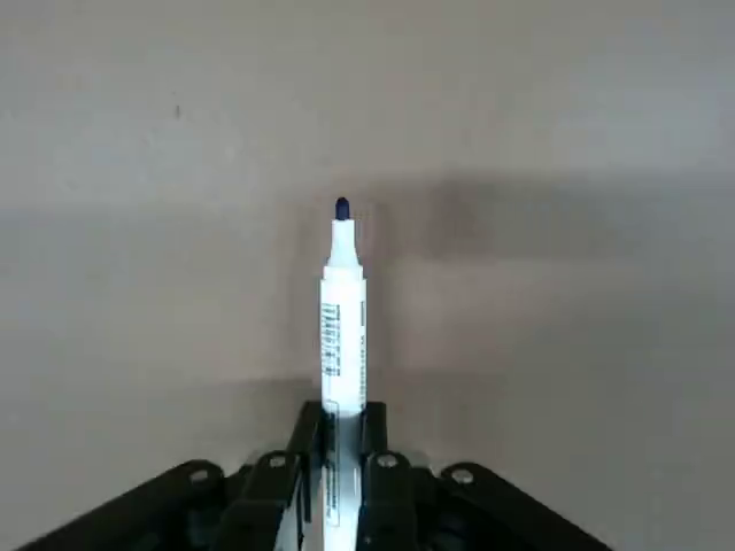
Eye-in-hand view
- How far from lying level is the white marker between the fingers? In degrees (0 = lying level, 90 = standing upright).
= 9°
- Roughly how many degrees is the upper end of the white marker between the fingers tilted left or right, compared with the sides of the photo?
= 0°
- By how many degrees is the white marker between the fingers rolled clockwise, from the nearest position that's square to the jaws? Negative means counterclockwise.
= 1
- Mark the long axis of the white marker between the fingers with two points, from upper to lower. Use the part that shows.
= (x=345, y=198) and (x=342, y=550)
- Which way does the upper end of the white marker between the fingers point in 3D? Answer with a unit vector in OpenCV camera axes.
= x=0.01, y=-1.00, z=-0.03
